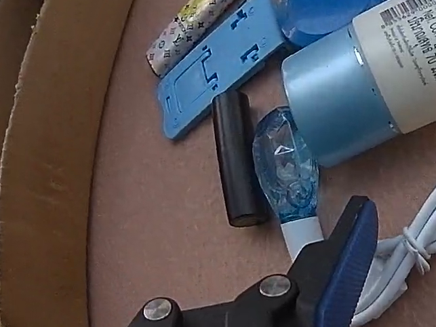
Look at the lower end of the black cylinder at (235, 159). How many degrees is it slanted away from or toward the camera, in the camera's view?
toward by 25 degrees
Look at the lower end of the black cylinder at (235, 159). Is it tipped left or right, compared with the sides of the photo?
right
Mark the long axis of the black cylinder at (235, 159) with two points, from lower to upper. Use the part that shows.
(247, 226) and (227, 90)
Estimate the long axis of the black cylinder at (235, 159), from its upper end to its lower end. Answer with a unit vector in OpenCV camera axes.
[0.11, 0.90, -0.41]
